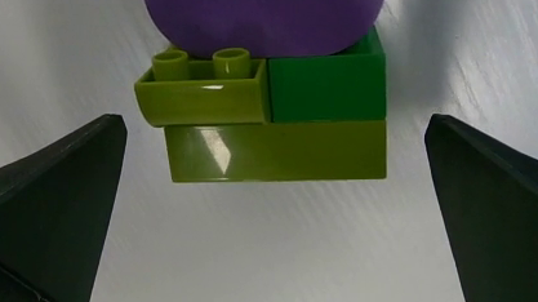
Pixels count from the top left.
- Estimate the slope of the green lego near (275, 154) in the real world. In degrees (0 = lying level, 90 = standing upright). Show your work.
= Ends: right (386, 151); left (163, 156)
Axis, left to right (right, down, forward): [1.00, -0.02, -0.09]
Up: [-0.10, 0.49, -0.87]
Result: 1 degree.
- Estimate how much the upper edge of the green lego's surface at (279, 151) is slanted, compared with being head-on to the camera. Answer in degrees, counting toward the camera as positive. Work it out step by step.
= Normal (right, down, forward): [-0.07, 0.51, -0.85]
Result: 31
